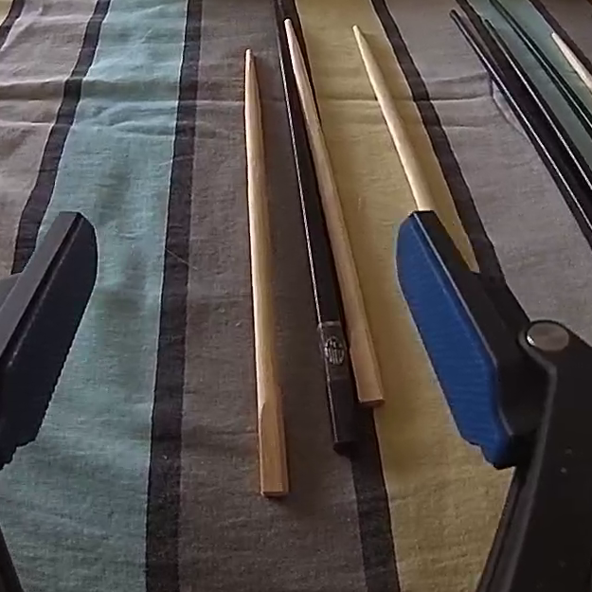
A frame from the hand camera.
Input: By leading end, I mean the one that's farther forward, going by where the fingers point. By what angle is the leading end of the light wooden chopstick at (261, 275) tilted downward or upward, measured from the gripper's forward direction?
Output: 18 deg upward
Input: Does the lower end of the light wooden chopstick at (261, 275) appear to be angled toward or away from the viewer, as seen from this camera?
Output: toward the viewer
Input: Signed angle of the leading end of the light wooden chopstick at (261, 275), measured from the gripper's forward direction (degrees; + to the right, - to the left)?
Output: -1
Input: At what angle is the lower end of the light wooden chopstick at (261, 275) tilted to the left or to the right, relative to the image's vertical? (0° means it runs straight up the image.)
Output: 3 deg to the right
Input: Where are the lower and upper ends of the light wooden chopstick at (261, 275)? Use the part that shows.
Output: (273, 497) and (249, 50)
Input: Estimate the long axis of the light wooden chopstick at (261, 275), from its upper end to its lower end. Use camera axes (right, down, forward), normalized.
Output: (0.08, 0.83, -0.55)
